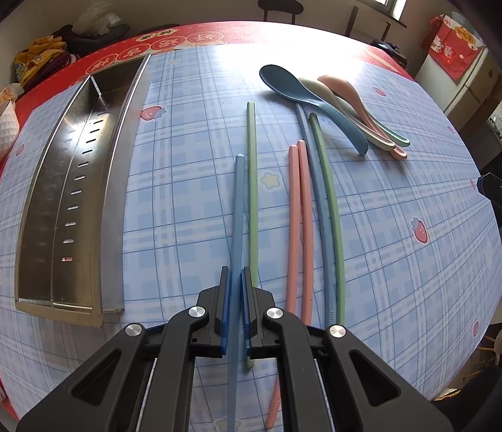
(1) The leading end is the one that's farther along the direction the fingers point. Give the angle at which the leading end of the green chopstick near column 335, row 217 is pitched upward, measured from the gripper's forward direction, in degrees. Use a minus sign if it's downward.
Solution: 55
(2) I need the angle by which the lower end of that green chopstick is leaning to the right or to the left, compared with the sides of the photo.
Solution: 8° to the right
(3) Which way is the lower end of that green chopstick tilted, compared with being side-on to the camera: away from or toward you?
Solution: toward me
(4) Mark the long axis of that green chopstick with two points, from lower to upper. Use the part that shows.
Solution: column 340, row 324 and column 311, row 112
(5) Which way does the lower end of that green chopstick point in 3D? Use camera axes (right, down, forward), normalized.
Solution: x=0.00, y=0.93, z=-0.36
